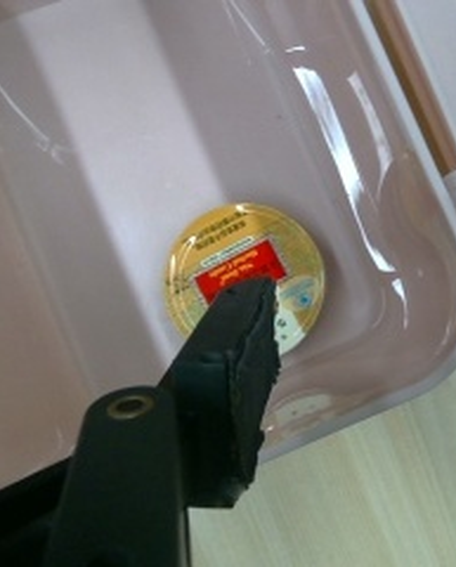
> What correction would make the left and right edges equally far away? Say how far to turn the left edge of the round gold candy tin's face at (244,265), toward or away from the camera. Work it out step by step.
Normal (right, down, forward): x=-0.16, y=-0.07, z=-0.99
Result: Turn it 7 degrees toward the camera.
